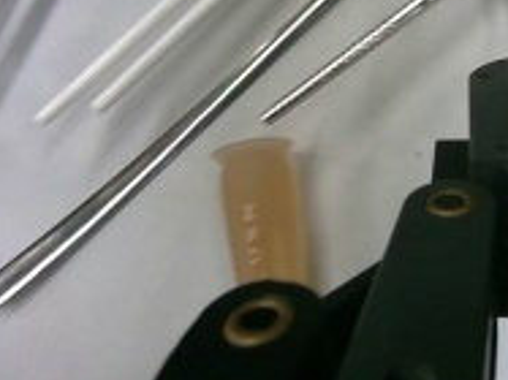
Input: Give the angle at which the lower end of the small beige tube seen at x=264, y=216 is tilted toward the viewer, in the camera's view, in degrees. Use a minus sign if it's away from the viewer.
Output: 6
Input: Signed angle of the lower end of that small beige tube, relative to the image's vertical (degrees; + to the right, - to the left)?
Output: 8
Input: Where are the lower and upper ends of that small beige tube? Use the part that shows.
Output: x=275, y=296 and x=253, y=139
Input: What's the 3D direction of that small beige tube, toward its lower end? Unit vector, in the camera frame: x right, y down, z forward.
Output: (0.16, 0.98, -0.15)
